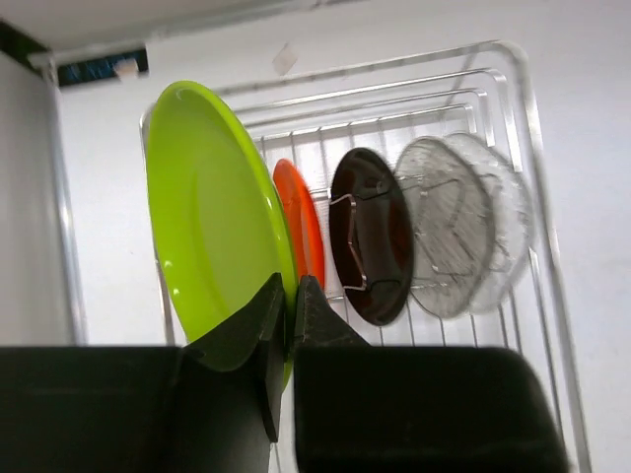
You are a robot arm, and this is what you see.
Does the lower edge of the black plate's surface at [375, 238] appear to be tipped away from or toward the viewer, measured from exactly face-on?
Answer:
away
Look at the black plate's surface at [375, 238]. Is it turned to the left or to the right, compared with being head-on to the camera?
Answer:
left
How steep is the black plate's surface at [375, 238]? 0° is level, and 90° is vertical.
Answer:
63°
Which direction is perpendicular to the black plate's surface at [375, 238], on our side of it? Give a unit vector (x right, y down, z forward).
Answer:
(-0.91, 0.12, -0.39)
